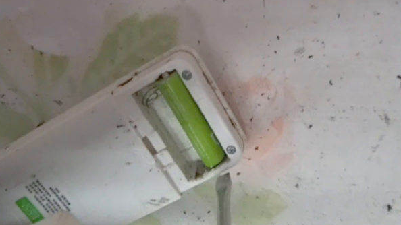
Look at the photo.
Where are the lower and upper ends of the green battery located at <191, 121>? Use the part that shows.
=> <217, 165> and <165, 77>
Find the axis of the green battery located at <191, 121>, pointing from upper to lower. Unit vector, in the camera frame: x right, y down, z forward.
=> x=0.52, y=0.84, z=0.15
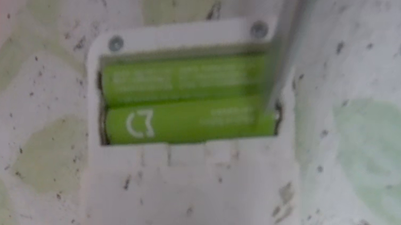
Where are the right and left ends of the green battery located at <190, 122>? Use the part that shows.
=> <276, 114> and <105, 130>
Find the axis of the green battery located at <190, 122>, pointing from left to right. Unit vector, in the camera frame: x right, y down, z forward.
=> x=0.99, y=-0.08, z=-0.07
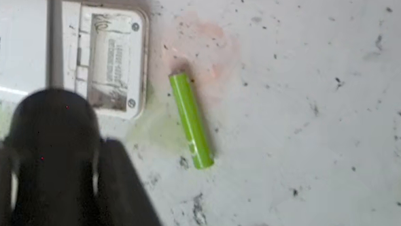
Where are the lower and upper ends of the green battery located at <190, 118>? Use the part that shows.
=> <205, 168> and <177, 71>
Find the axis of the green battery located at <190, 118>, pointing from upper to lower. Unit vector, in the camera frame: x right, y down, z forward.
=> x=0.26, y=0.95, z=0.15
